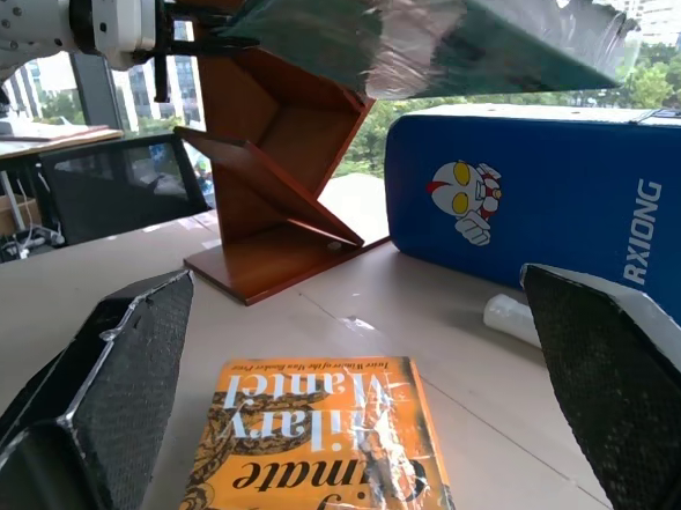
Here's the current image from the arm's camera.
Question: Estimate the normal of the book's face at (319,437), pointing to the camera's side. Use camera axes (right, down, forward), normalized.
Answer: (-0.01, -0.90, -0.44)

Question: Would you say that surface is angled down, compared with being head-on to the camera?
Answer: Nope

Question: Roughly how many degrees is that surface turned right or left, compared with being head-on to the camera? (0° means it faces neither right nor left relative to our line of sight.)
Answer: 2° left

